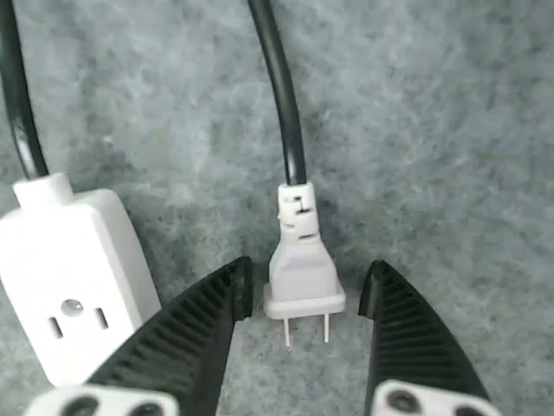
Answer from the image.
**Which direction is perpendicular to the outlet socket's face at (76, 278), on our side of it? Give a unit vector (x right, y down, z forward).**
[0.00, 0.22, -0.98]

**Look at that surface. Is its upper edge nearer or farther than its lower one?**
Nearer

